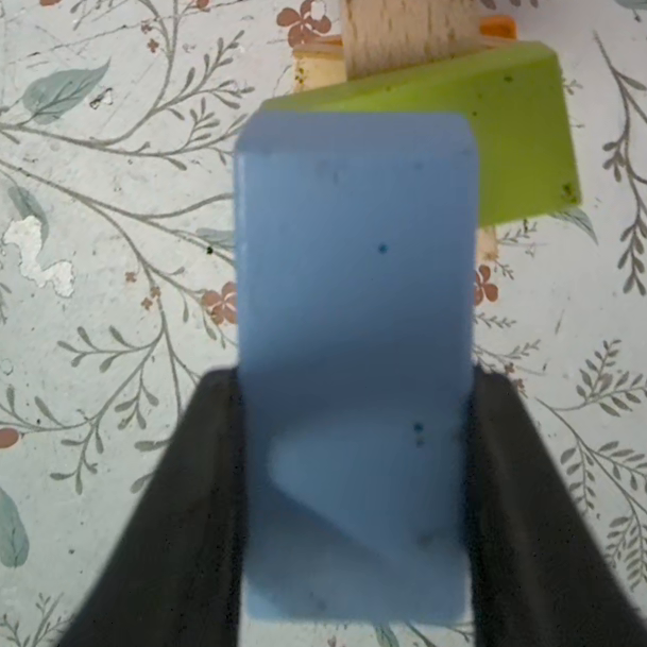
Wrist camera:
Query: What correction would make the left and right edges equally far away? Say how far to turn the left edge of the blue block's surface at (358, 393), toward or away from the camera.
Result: turn it 2° toward the camera
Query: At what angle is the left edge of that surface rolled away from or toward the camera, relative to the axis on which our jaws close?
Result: 2° away
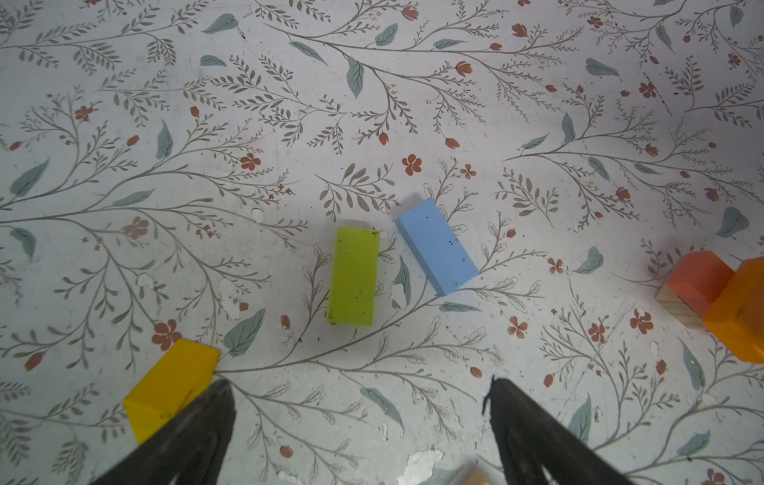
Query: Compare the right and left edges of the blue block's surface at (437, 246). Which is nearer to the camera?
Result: left
